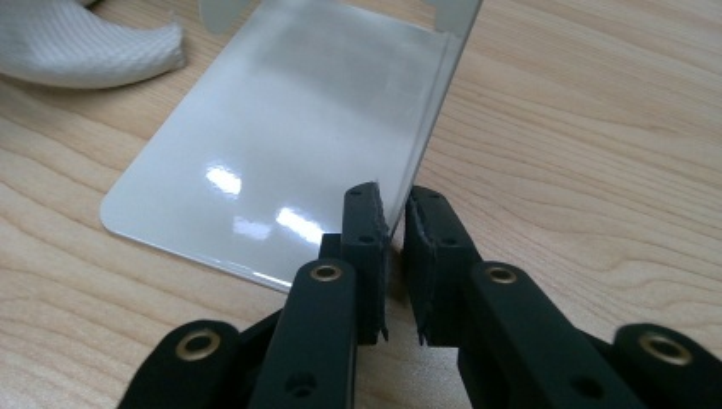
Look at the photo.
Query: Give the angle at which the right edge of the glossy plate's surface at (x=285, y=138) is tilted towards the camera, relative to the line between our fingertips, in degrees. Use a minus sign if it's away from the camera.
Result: -4
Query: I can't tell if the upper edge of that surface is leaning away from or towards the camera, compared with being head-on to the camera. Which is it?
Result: away from the camera
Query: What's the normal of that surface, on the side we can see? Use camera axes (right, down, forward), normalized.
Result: [0.08, -0.50, -0.86]
